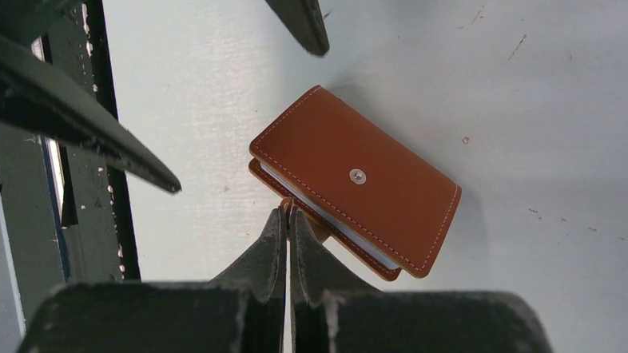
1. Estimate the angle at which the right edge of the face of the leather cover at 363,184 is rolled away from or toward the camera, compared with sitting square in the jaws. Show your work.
Normal (right, down, forward): x=0.29, y=-0.51, z=-0.81
Line between the fingertips: x=1.00, y=0.00, z=0.07
Result: away by 14 deg
